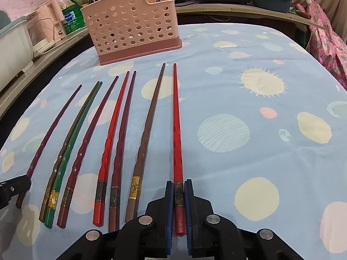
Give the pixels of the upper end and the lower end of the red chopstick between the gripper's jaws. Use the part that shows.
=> (174, 63) and (180, 236)
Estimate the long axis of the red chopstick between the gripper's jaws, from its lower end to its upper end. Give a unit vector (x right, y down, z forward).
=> (-0.01, -0.72, 0.69)
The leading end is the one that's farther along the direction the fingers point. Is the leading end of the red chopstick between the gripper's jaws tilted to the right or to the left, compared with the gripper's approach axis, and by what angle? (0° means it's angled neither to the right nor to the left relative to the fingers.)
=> To the left by 3°
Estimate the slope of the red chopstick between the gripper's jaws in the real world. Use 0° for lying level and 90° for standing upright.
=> 1°
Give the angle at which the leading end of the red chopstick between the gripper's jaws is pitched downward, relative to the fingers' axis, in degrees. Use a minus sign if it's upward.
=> -36
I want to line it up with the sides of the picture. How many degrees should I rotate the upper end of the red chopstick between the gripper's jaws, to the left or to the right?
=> Turn it to the right by 2°
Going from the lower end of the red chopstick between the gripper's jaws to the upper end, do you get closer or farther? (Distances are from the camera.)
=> Farther
